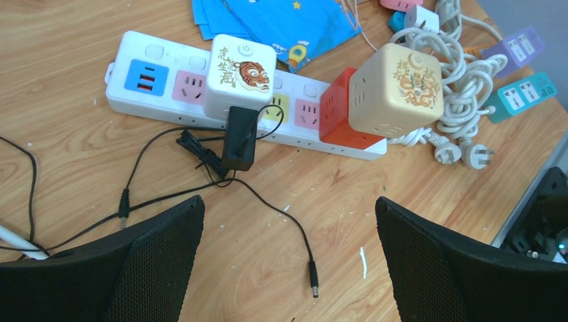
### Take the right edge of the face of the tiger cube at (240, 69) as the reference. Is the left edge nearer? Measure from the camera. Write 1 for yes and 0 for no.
1

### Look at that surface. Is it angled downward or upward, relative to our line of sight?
up

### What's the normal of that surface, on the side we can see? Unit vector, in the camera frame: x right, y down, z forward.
(0.30, -0.27, -0.92)

